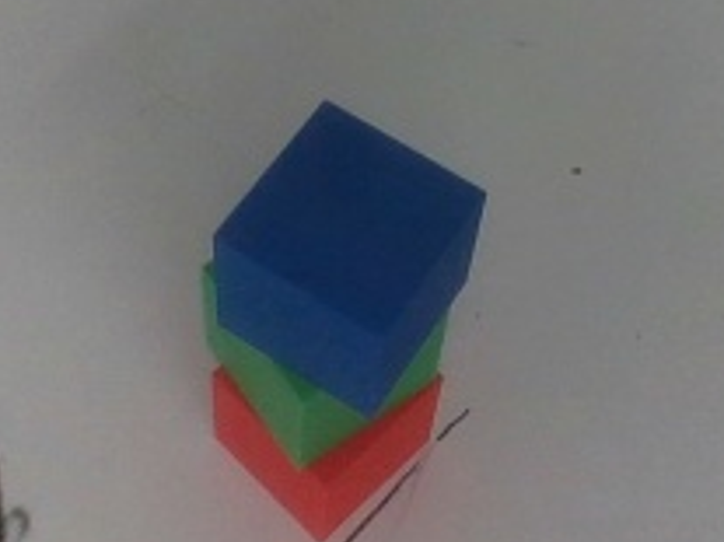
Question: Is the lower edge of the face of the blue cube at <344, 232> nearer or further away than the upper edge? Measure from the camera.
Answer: nearer

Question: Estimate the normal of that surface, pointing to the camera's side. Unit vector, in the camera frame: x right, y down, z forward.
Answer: [0.00, -0.41, -0.91]

